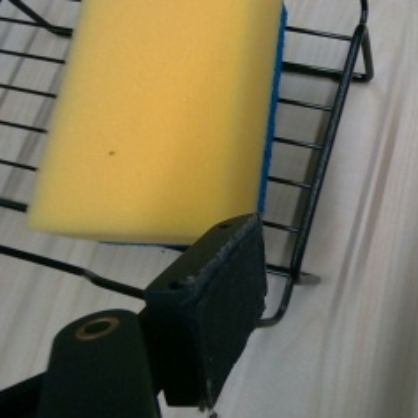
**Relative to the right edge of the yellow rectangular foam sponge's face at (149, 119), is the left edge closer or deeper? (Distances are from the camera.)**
Deeper.

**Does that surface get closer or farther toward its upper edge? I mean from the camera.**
Farther.

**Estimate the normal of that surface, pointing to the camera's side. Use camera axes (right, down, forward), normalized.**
x=-0.45, y=-0.20, z=-0.87

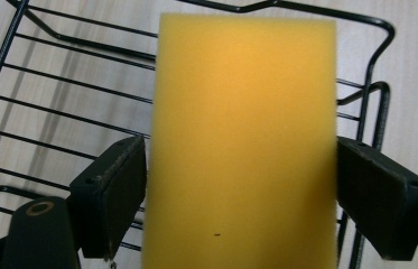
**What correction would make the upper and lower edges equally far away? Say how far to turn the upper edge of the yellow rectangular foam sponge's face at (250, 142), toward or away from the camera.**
Turn it toward the camera by 2 degrees.

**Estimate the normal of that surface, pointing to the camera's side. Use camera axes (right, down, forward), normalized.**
x=-0.02, y=-0.07, z=-1.00

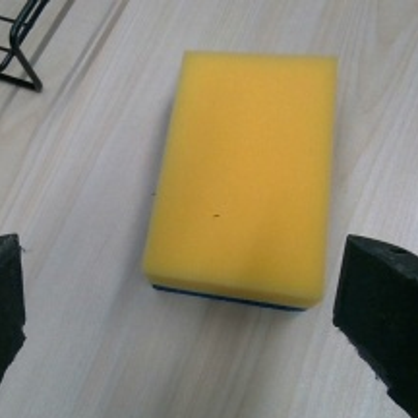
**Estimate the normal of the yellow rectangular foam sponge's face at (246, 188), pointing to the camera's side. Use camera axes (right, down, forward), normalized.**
x=0.00, y=-0.36, z=-0.93

